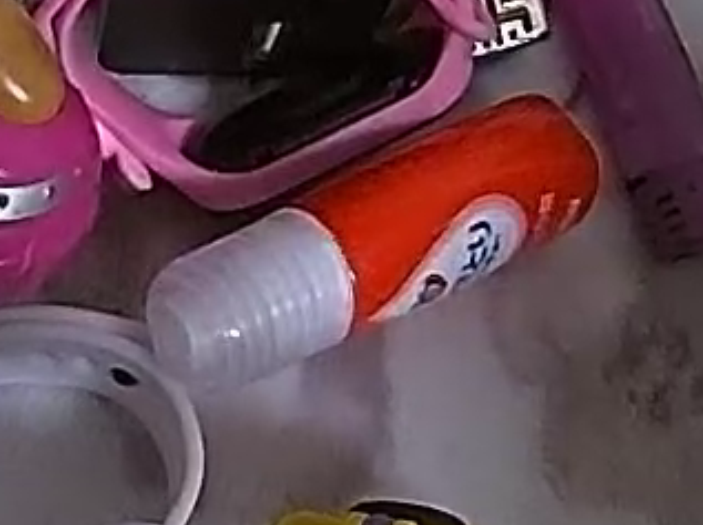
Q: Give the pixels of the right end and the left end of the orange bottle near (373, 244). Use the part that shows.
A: (586, 135) and (155, 348)
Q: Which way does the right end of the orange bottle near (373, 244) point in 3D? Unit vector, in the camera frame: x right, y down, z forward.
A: x=0.80, y=-0.38, z=0.47
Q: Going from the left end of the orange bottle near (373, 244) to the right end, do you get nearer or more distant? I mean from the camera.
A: More distant
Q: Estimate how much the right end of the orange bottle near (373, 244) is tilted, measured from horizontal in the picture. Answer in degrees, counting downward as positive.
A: -26
